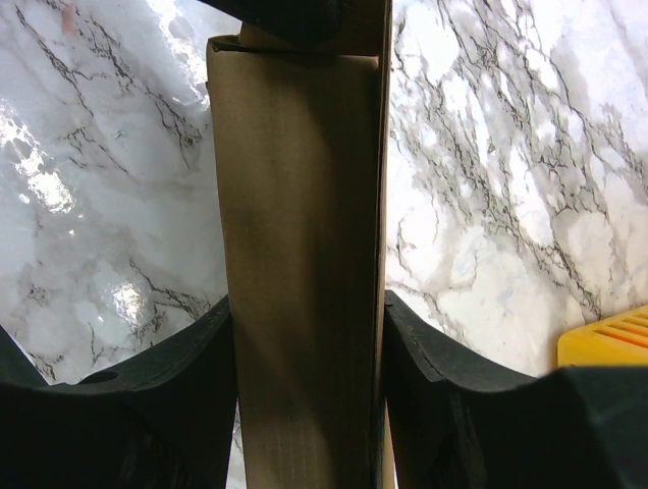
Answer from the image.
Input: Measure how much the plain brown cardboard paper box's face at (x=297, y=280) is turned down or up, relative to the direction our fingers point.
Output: 38° up.
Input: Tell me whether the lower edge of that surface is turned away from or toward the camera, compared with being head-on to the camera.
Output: Away from the camera.
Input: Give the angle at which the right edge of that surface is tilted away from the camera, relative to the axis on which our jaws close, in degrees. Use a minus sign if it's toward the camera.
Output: -3
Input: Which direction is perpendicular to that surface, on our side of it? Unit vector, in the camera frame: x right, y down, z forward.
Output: [-0.05, 0.20, -0.98]
